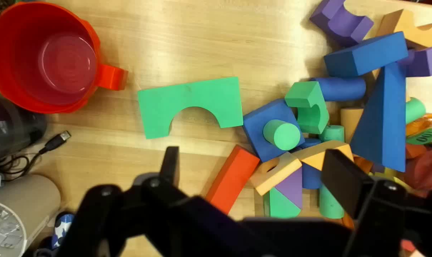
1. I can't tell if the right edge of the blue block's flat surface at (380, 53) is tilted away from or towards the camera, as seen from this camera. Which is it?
Away.
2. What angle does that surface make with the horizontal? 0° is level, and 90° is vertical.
4°.
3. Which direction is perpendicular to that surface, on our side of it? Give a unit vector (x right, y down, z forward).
[0.10, 0.09, -0.99]
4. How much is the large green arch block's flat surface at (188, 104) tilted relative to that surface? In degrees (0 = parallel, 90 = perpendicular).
4°.
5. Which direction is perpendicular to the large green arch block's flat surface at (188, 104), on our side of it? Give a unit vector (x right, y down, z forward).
[0.09, 0.15, -0.98]
